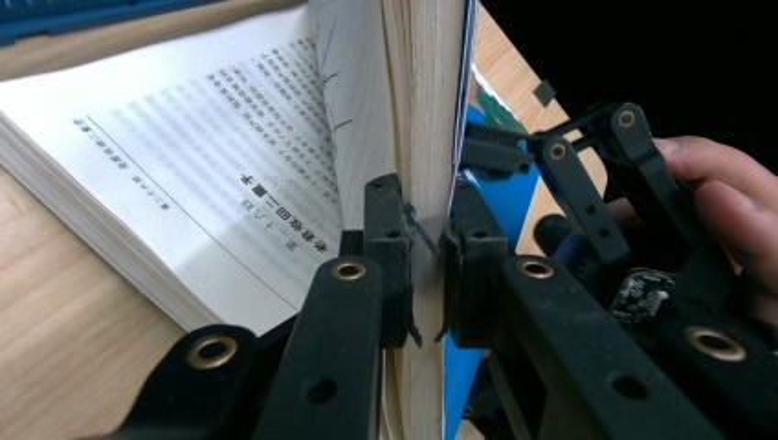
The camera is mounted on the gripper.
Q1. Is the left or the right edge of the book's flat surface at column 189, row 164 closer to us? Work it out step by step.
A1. Normal (right, down, forward): x=0.55, y=-0.39, z=-0.74
Result: Left

